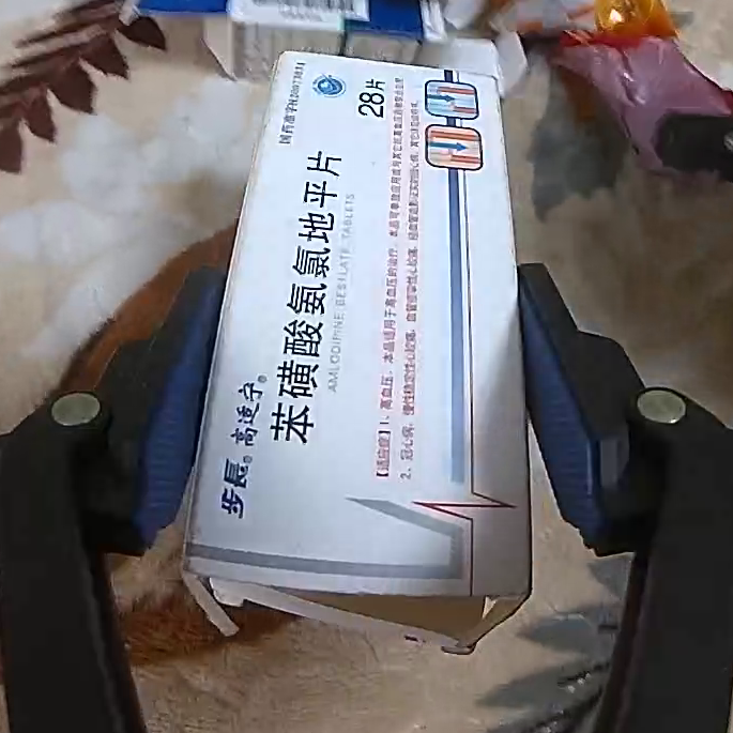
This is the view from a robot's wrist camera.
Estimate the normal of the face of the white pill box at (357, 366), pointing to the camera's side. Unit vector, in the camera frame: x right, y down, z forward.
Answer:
(0.07, -0.38, -0.92)
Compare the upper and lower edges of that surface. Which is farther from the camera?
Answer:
upper
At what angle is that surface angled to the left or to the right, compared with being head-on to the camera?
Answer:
4 deg right
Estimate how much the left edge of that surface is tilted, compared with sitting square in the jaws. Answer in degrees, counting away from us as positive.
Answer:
-4
